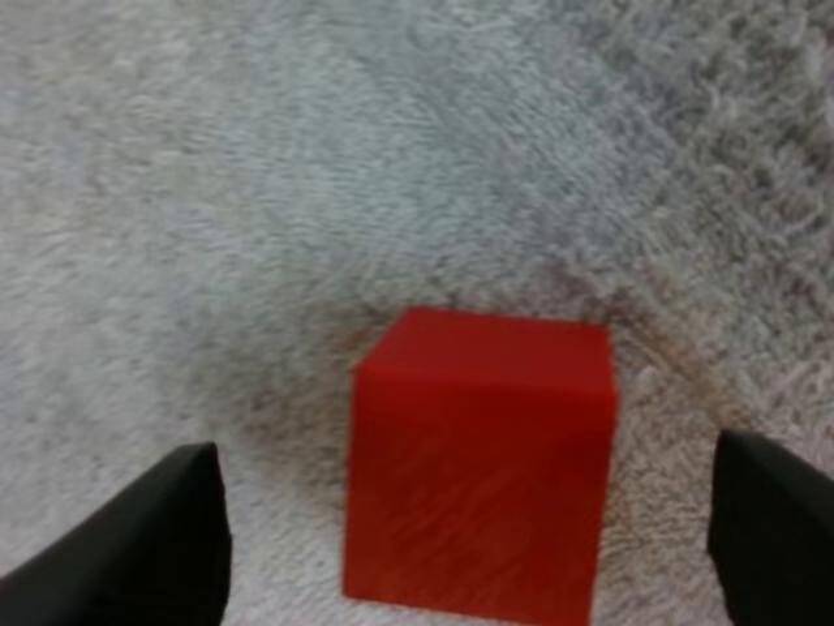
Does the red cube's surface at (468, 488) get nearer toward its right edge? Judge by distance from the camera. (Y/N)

Y

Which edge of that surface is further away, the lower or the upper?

Lower.

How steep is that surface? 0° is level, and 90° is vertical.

2 degrees.

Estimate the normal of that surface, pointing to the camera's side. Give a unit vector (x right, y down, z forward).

[-0.19, 0.21, -0.96]

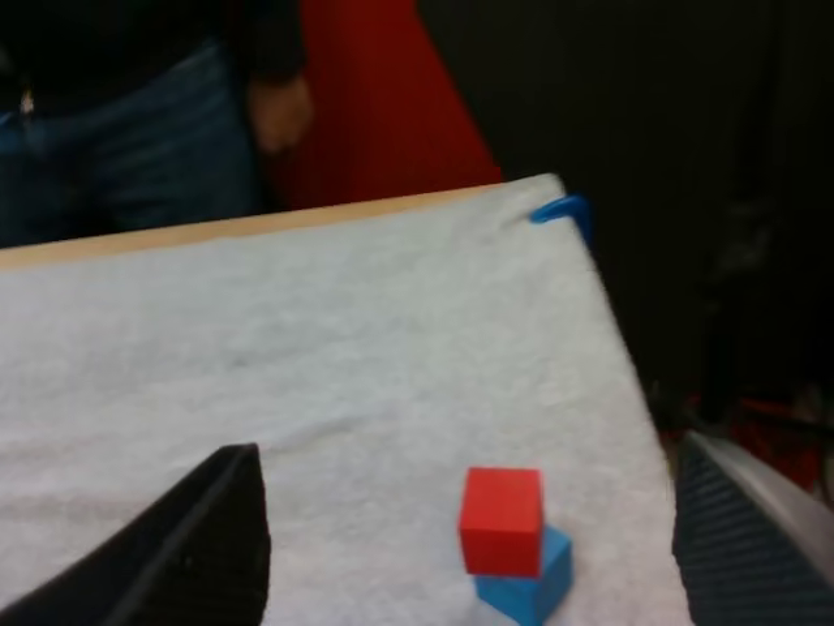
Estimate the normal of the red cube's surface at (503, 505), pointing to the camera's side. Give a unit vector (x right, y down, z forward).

[-0.18, -0.76, -0.62]

